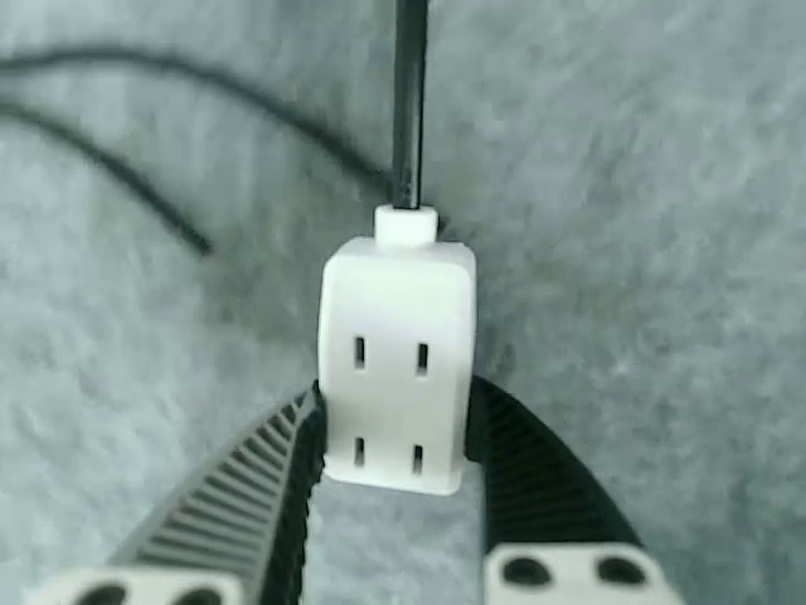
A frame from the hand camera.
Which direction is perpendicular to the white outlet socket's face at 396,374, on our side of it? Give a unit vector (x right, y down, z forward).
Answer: (-0.18, 0.28, -0.94)
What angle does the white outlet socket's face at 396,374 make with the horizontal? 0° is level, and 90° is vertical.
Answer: 4°
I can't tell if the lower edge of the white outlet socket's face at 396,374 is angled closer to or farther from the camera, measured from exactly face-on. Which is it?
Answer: farther
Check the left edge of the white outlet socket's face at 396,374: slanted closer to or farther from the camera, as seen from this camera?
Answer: farther
